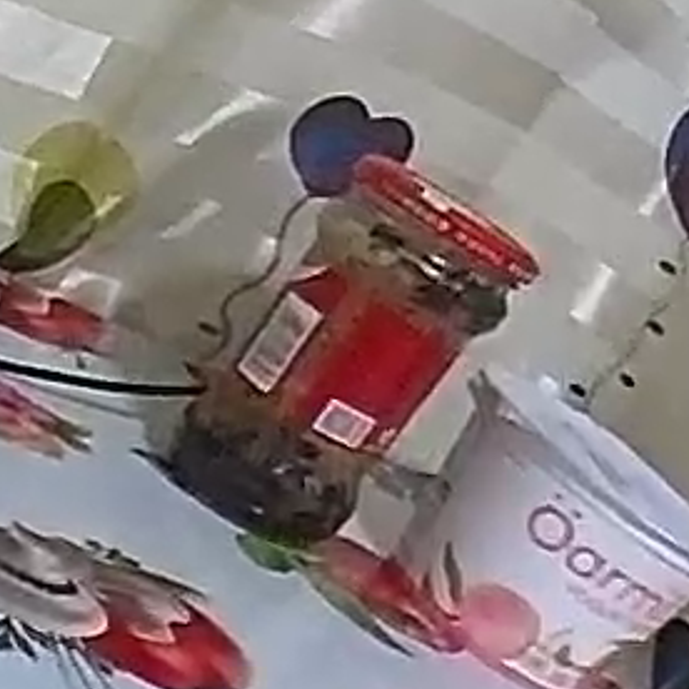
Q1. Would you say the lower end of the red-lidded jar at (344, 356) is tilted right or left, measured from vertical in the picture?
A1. left

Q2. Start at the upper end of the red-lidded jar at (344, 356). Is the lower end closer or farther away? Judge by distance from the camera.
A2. farther away

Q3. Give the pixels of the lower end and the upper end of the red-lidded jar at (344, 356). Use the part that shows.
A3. (220, 511) and (470, 207)

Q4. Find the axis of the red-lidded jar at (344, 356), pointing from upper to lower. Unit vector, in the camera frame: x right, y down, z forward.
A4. (-0.59, 0.78, 0.19)

